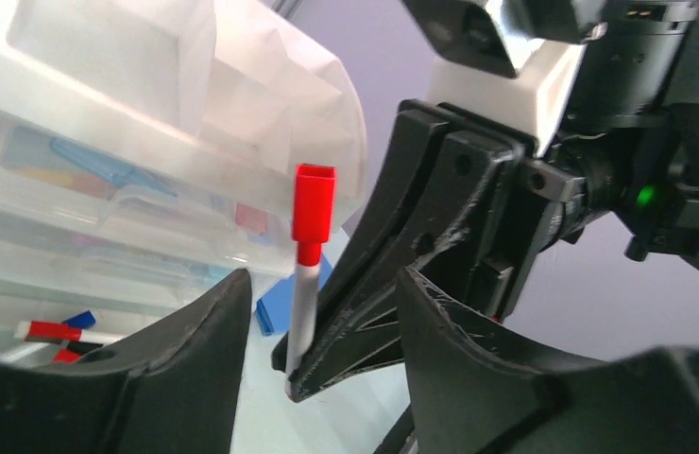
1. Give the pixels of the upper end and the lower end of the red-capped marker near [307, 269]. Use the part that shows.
[316, 165] and [298, 377]
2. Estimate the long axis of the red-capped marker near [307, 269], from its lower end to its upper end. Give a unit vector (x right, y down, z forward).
x=0.12, y=-0.86, z=-0.49
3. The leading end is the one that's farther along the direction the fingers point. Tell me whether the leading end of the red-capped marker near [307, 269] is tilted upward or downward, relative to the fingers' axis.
up
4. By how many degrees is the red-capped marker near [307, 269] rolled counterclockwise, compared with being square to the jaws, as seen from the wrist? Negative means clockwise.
-6
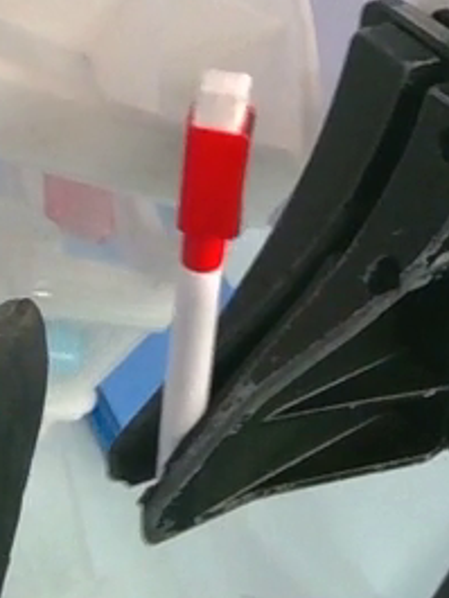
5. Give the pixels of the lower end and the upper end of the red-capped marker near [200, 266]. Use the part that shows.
[178, 467] and [223, 70]
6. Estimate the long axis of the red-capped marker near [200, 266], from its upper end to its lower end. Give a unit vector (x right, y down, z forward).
x=-0.10, y=0.75, z=0.66
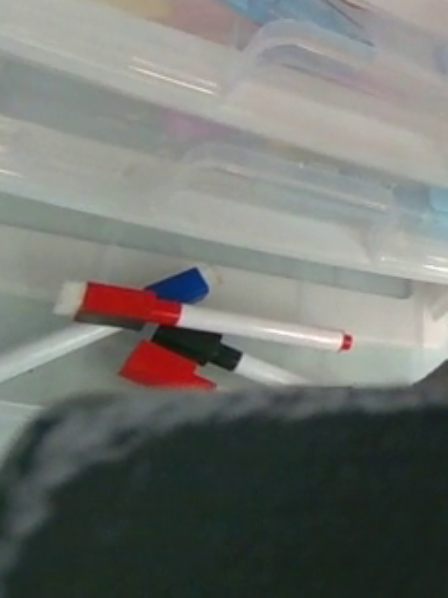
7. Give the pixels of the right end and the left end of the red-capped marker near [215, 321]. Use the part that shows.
[352, 343] and [59, 295]
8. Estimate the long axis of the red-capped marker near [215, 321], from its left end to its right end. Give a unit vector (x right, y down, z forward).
x=0.90, y=0.21, z=0.38
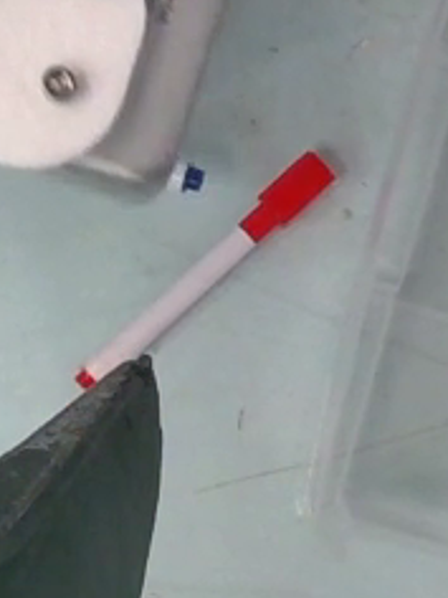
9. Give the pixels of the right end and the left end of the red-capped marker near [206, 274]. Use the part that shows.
[326, 163] and [83, 388]
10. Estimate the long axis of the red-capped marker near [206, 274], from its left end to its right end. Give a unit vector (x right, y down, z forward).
x=0.73, y=-0.68, z=-0.03
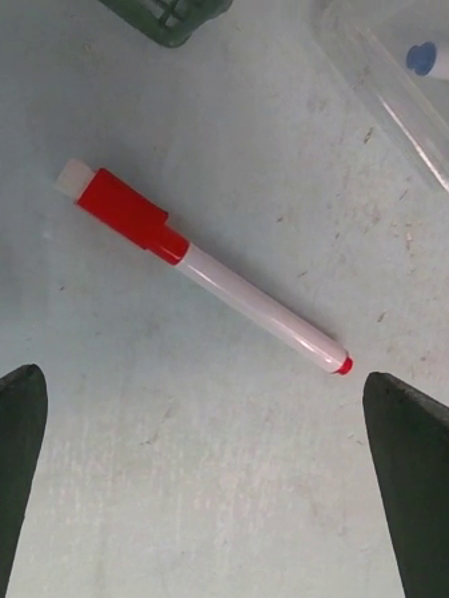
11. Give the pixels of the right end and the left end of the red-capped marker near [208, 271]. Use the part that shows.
[348, 372] and [63, 168]
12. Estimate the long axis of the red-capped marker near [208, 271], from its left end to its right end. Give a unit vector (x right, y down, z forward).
x=0.75, y=0.52, z=0.41
